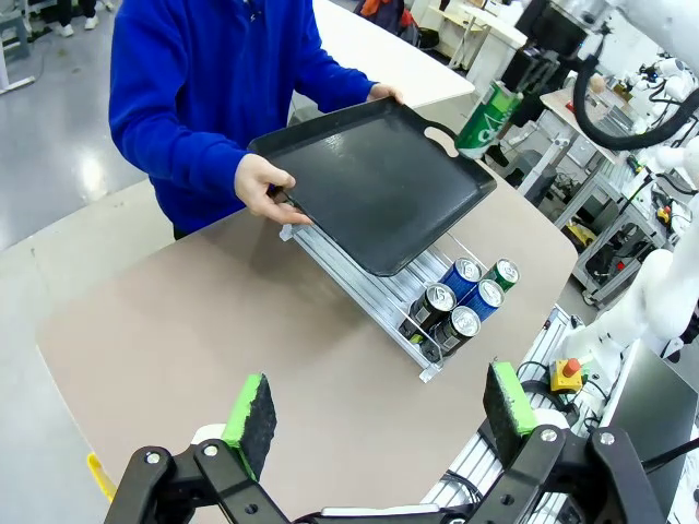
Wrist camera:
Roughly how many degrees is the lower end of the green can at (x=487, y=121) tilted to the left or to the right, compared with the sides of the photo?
To the left by 33 degrees
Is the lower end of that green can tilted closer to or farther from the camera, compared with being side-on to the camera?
Farther from the camera
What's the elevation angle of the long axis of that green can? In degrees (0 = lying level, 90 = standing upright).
84 degrees
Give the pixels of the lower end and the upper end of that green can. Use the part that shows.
(x=465, y=156) and (x=510, y=86)
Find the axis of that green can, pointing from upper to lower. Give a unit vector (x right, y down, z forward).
[-0.25, 0.51, 0.82]
